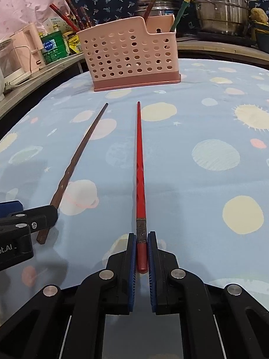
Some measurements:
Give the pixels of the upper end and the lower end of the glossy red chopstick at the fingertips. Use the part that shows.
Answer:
(138, 101) and (142, 273)
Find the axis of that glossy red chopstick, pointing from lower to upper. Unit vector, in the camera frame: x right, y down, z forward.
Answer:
x=0.00, y=-0.73, z=0.68
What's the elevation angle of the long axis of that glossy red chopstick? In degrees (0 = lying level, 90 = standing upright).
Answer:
2°
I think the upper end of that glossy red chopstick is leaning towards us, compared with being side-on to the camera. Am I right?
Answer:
No
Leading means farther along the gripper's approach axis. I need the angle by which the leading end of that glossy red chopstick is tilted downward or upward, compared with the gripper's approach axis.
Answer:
37° upward
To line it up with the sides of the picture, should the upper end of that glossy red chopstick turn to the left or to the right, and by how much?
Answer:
Turn it 1° to the right
